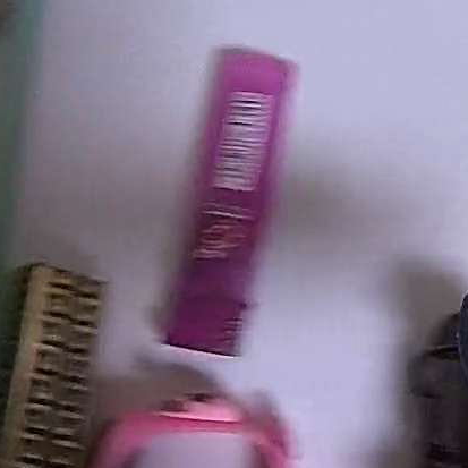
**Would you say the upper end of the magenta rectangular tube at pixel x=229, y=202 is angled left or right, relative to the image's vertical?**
right

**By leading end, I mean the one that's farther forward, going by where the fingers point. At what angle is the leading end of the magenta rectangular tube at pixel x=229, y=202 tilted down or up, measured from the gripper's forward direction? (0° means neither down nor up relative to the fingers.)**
53° up

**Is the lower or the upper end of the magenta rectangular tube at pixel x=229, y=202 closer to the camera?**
the lower end

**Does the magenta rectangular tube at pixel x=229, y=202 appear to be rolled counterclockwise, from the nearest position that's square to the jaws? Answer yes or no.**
no

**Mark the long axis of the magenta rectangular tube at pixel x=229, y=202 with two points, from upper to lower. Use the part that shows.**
x=261, y=51 and x=194, y=352

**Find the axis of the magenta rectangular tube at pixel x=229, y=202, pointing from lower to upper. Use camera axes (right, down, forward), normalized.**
x=0.21, y=-0.96, z=0.17

